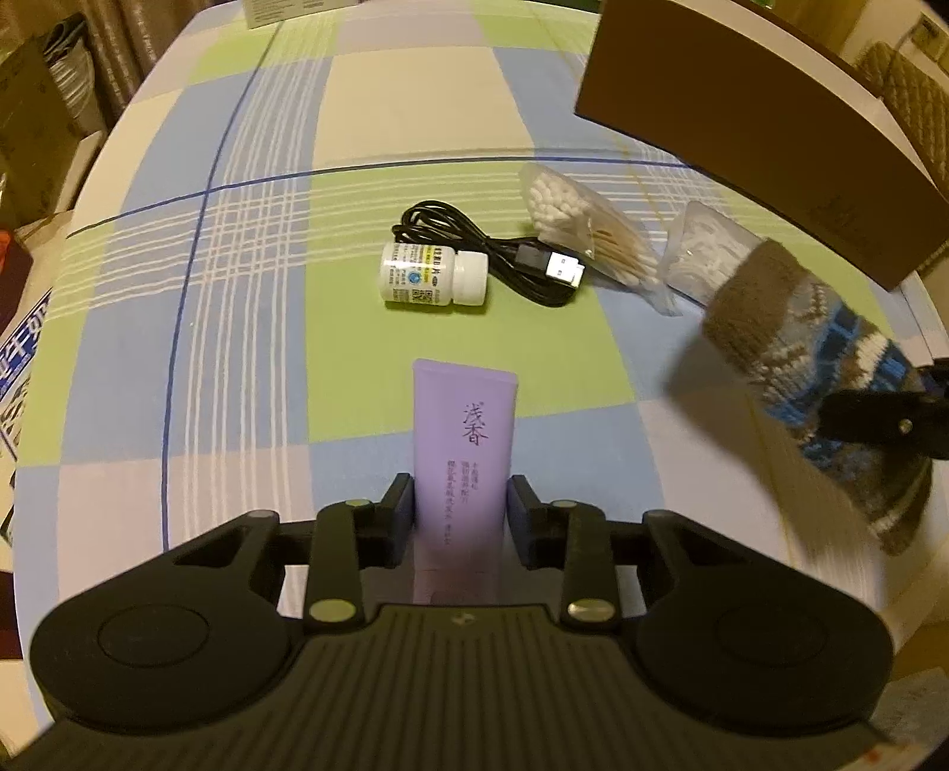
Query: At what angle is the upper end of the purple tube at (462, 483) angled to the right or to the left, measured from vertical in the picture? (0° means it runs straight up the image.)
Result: Right by 2°
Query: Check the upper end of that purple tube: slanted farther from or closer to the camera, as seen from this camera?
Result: Closer
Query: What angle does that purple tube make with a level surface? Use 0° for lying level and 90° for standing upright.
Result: 37°
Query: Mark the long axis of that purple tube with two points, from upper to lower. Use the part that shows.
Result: (465, 360) and (459, 604)
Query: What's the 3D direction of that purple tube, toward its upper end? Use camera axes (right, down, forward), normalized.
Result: (0.03, -0.96, -0.27)
